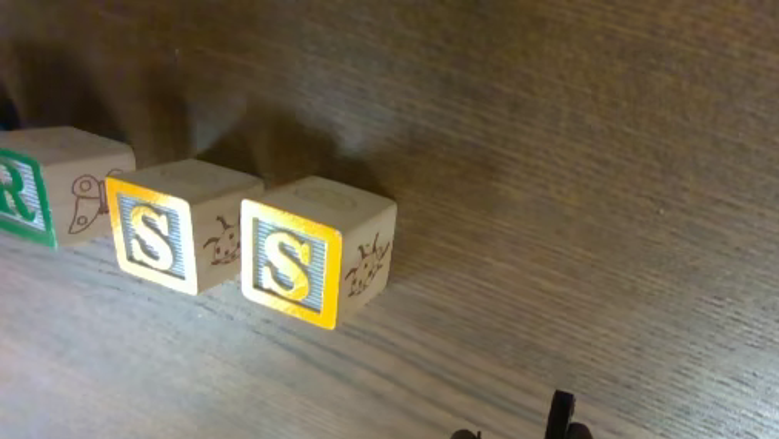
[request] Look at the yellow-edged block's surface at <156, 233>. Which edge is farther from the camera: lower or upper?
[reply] The lower edge.
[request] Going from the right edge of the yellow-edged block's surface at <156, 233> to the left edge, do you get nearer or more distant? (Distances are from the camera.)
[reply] More distant.
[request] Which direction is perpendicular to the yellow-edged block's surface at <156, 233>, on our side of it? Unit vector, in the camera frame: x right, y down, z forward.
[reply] (-0.45, 0.29, -0.85)
